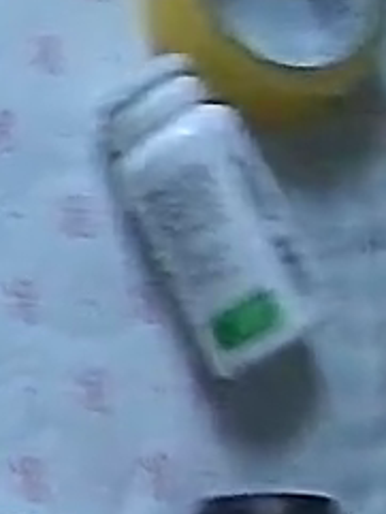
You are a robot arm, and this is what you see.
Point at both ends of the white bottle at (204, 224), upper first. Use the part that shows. (139, 74) and (262, 376)
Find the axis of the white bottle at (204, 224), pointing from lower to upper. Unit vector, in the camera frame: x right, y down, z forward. [-0.40, -0.91, 0.08]
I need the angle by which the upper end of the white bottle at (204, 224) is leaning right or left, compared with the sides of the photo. left by 22°
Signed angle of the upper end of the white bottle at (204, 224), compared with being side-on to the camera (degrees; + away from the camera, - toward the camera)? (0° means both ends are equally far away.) 6
